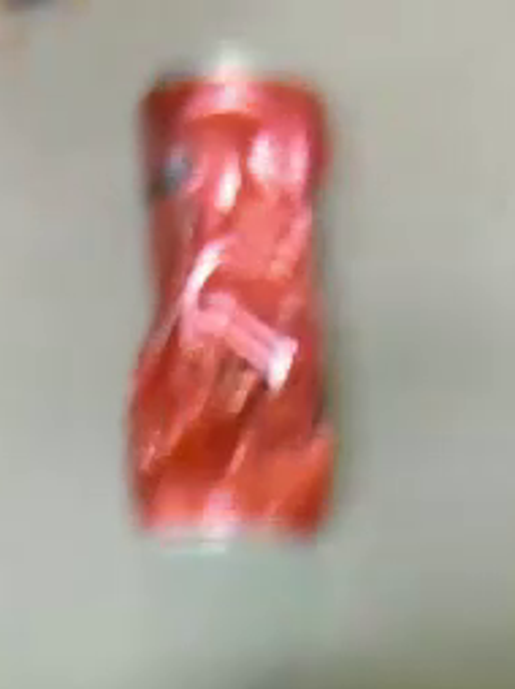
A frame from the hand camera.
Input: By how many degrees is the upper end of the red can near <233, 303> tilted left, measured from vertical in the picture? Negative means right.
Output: -1
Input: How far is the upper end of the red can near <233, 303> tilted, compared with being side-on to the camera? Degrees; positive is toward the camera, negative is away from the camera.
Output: -9
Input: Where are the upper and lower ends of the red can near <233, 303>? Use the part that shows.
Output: <237, 69> and <227, 538>
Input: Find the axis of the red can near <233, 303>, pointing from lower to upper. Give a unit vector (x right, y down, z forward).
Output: (0.02, -0.99, 0.10)
